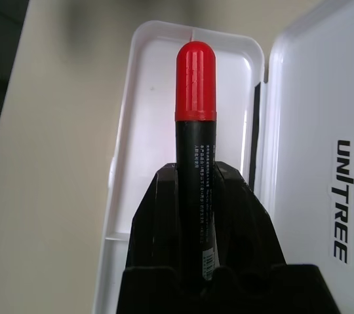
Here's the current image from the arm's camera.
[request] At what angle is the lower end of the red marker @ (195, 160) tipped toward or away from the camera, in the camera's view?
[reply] 4 degrees away from the camera
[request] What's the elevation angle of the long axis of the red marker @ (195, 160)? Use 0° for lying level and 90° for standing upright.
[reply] 9 degrees
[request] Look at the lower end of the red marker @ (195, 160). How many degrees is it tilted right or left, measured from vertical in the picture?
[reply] 1 degree right
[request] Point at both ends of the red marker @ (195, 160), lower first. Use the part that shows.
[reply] (197, 281) and (193, 41)
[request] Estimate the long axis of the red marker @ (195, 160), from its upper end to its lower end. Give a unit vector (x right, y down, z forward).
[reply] x=0.02, y=1.00, z=0.05
